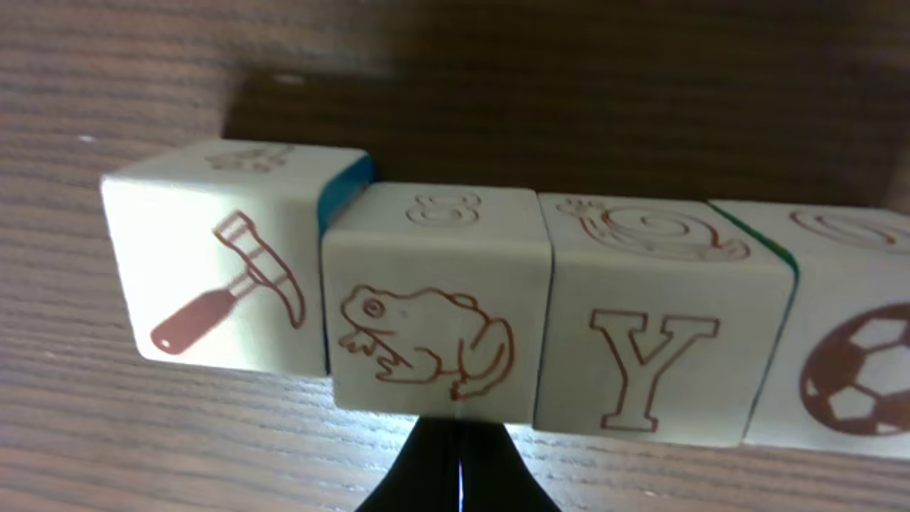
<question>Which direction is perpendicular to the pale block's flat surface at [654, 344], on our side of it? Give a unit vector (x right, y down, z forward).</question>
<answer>x=-0.08, y=0.36, z=-0.93</answer>
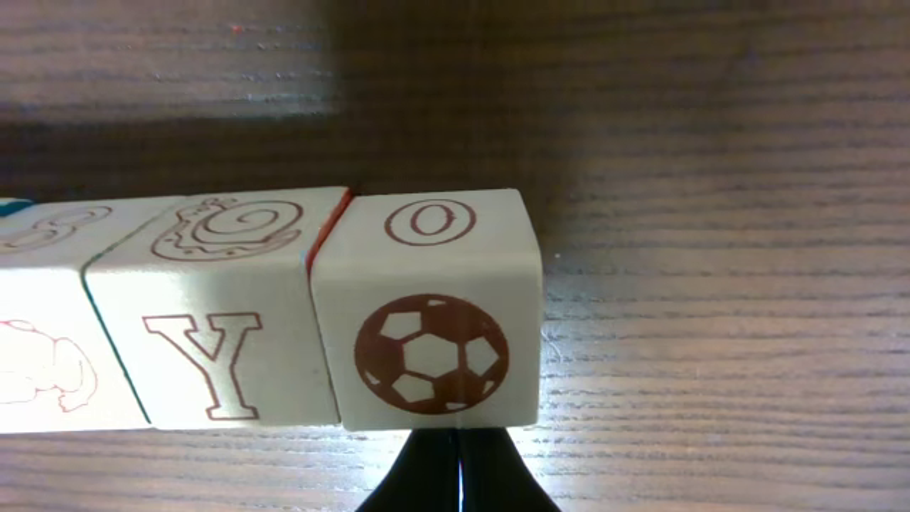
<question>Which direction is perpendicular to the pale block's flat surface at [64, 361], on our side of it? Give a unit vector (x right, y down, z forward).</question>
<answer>x=0.01, y=0.43, z=-0.90</answer>
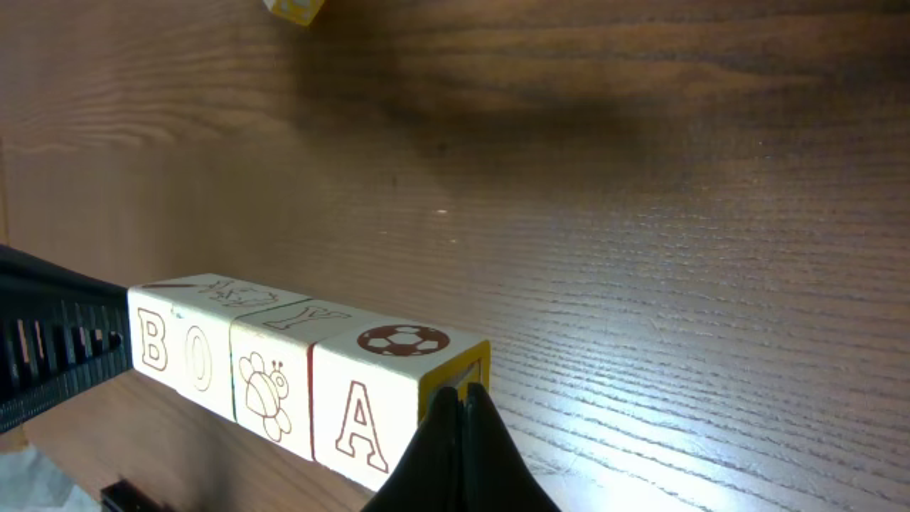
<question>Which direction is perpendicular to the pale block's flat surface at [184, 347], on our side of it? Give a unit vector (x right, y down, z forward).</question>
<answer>x=-0.51, y=0.09, z=-0.85</answer>
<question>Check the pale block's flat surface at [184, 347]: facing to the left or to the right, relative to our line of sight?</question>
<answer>left</answer>
